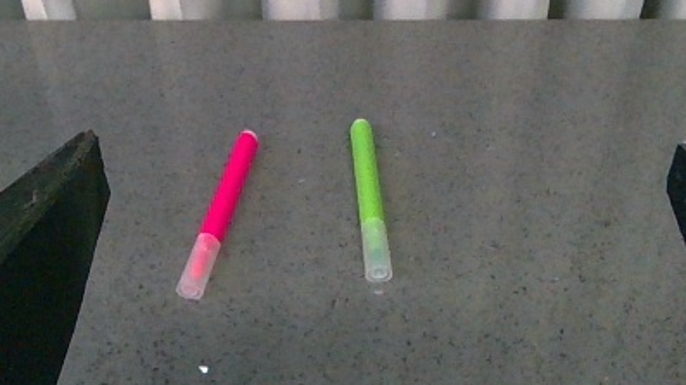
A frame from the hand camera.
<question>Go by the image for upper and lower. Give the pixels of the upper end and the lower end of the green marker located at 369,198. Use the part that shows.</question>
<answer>360,119 and 380,282</answer>
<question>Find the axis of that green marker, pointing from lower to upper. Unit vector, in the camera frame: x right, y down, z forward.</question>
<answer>[-0.06, -0.73, 0.69]</answer>
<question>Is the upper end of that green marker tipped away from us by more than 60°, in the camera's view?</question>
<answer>no</answer>
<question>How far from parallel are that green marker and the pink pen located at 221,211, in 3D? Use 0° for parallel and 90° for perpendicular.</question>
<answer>12°</answer>
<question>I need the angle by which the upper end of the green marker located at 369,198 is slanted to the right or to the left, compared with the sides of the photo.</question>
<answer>to the left by 7°</answer>
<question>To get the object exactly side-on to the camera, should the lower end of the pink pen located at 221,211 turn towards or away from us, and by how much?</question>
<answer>turn it away from us by 38°</answer>
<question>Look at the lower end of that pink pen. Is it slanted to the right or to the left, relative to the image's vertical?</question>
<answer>to the left</answer>
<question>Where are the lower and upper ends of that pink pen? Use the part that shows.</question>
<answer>187,298 and 252,131</answer>
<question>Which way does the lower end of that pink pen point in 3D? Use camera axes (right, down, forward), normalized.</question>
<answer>[-0.16, 0.73, -0.67]</answer>
